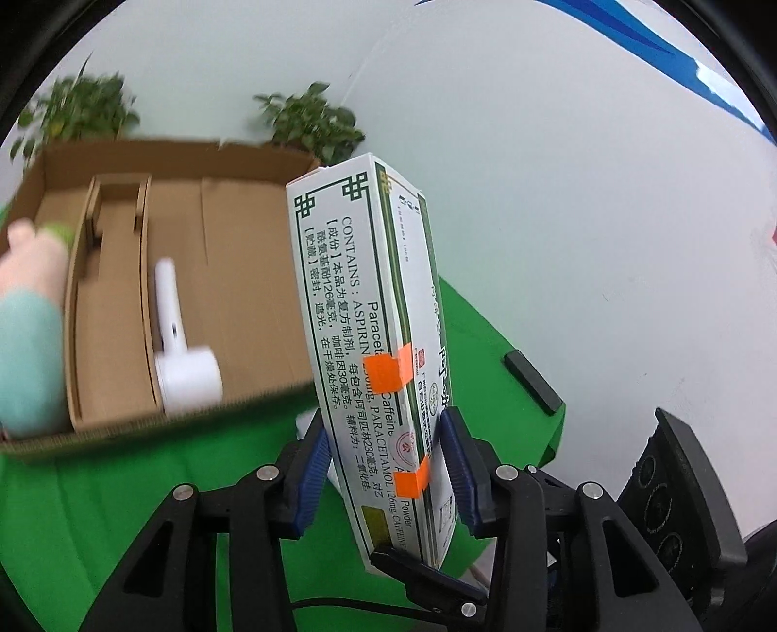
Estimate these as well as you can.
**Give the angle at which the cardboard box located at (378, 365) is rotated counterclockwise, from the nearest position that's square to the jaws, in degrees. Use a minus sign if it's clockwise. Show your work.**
Ends: upper (352, 156); lower (408, 573)
Axis, lower to upper (right, down, forward): [-0.12, -0.99, -0.05]
Fingers: [-0.01, -0.20, 0.98]
Result: 8

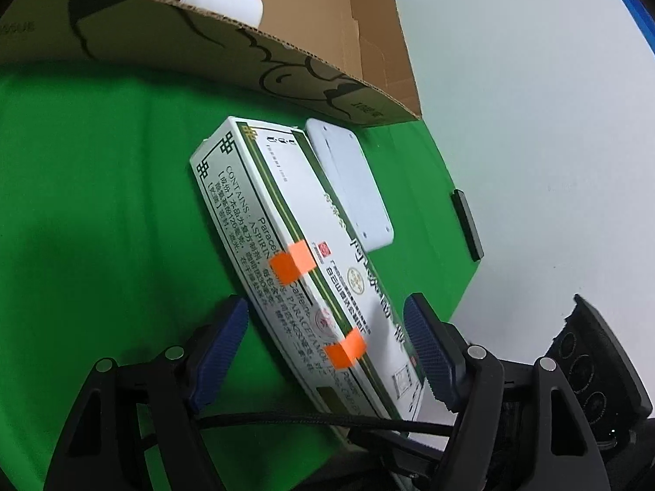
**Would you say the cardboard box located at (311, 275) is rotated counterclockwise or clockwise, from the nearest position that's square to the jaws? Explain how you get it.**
Ends: upper (230, 117); lower (400, 427)
Axis, lower to upper (right, down, forward): [-0.47, -0.88, -0.02]
Fingers: [-0.02, -0.33, 0.94]
Result: counterclockwise

